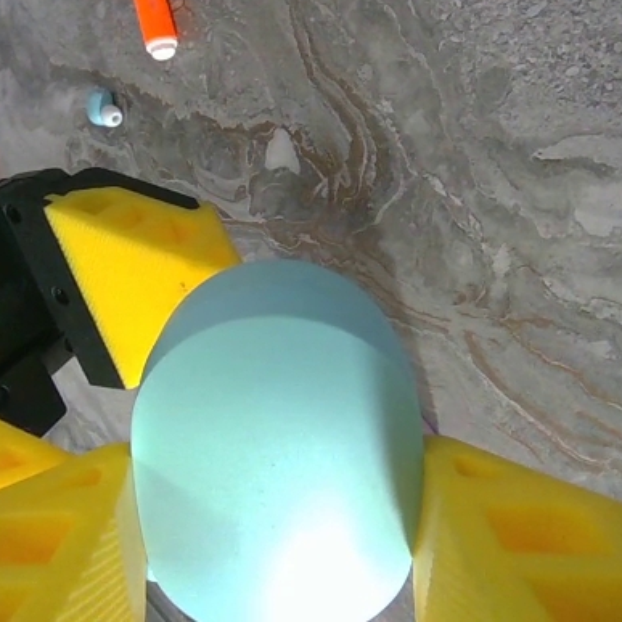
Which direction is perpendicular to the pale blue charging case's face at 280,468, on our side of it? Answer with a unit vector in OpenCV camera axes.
(0.02, 0.26, -0.97)

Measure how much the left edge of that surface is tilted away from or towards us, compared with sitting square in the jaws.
2 degrees away from us

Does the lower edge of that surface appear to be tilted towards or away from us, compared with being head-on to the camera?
away from us

